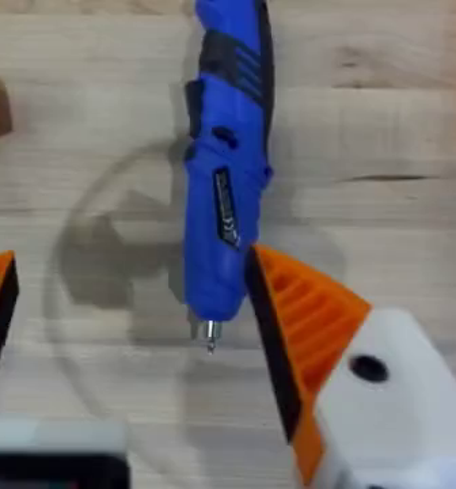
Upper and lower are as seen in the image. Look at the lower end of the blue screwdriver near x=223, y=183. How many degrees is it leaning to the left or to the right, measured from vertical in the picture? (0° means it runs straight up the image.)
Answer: Left by 6°
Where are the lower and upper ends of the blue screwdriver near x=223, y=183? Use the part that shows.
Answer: x=206, y=351 and x=242, y=0
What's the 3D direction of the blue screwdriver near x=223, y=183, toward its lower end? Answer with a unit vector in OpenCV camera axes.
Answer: [-0.10, 0.99, 0.04]
